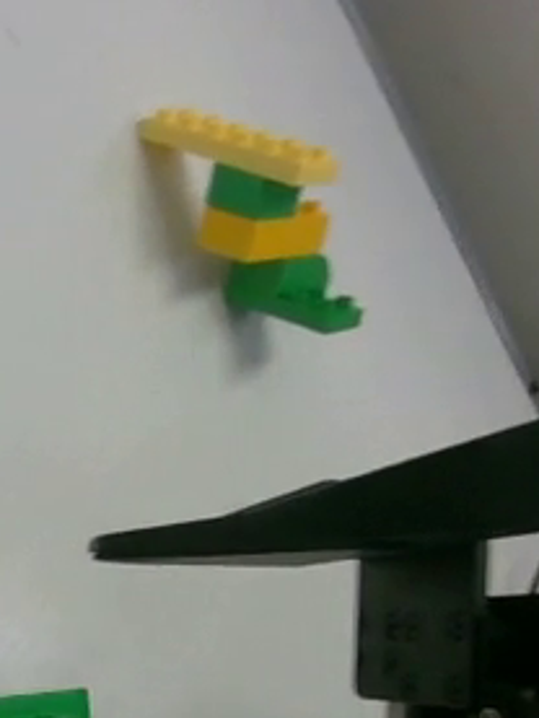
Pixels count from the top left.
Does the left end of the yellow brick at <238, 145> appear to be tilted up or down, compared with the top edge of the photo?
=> up
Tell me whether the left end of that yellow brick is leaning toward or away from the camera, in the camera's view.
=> away from the camera
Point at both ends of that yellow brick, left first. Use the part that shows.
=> <140, 116> and <336, 175>
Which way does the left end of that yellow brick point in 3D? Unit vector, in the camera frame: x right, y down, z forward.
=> x=-0.85, y=-0.37, z=0.38
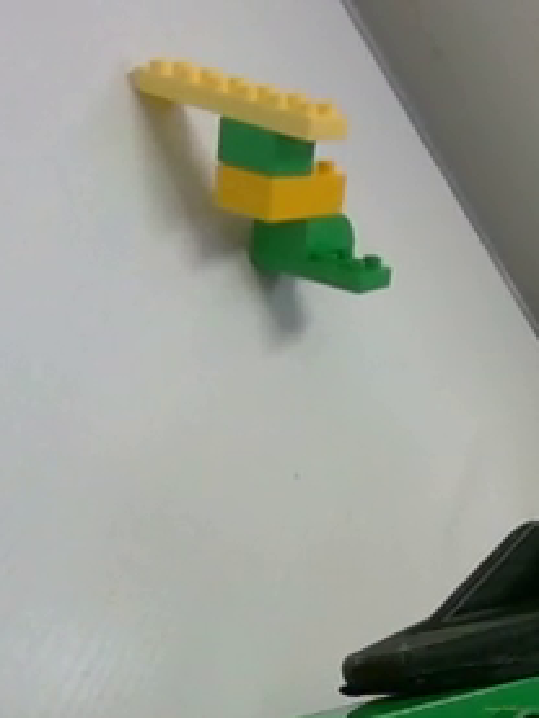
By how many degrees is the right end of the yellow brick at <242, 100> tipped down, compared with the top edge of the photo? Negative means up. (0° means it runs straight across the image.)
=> 16
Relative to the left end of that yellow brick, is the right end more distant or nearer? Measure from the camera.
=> nearer
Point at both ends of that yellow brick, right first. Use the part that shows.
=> <346, 130> and <131, 68>
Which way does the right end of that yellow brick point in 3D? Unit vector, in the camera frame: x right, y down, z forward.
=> x=0.88, y=0.27, z=-0.39
